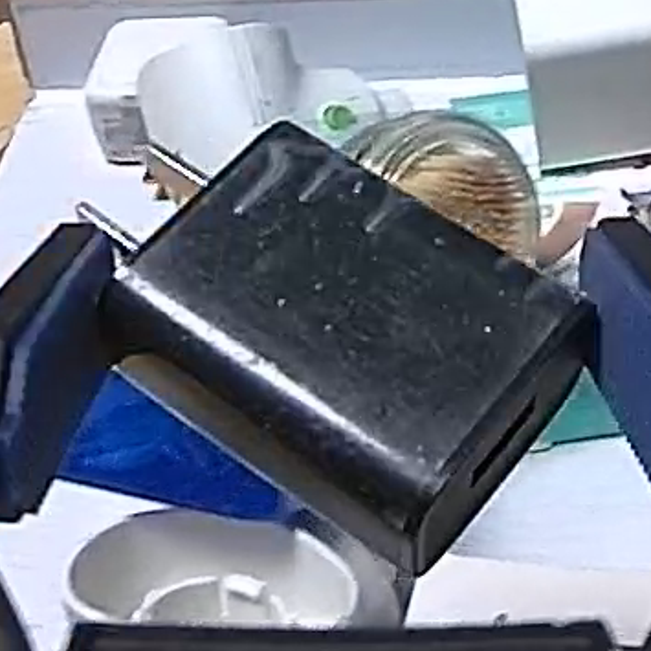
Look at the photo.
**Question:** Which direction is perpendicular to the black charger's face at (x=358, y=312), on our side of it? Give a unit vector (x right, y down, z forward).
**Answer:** x=-0.01, y=-0.52, z=-0.85

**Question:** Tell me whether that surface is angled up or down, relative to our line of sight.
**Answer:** up

